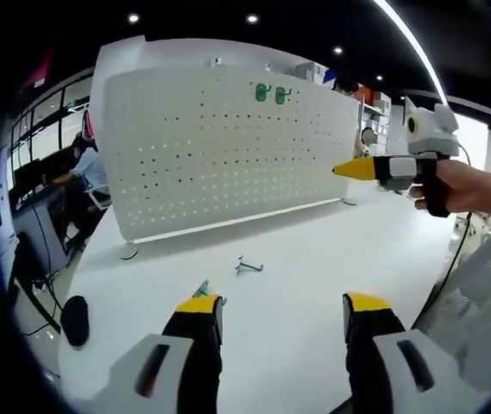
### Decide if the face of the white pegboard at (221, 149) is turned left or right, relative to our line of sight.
right

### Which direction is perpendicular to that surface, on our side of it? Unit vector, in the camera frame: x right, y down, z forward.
[0.38, 0.38, -0.84]

